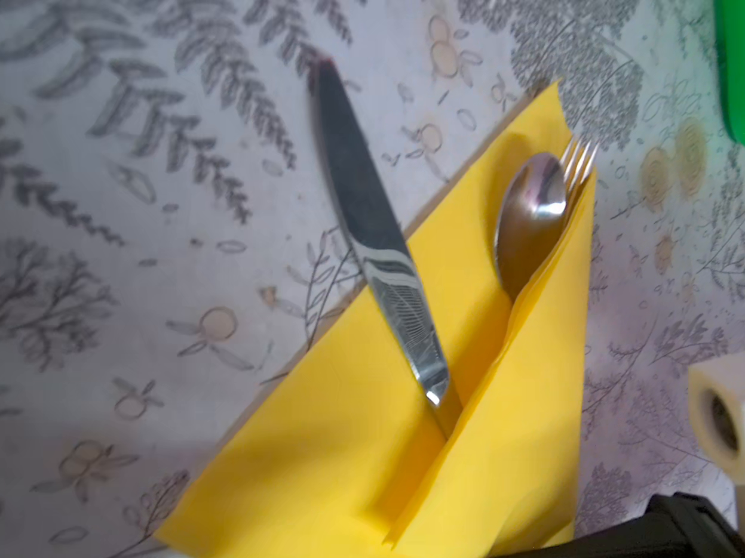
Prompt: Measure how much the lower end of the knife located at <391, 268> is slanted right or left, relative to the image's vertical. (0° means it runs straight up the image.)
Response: 22° right

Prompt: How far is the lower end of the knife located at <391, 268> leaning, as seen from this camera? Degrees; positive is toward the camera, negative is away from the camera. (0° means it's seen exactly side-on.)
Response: -10

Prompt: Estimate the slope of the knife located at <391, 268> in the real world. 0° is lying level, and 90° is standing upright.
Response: 1°

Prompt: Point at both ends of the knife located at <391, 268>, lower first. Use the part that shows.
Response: <457, 432> and <308, 65>

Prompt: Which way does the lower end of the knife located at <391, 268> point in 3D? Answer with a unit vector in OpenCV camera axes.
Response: x=0.41, y=0.90, z=0.15

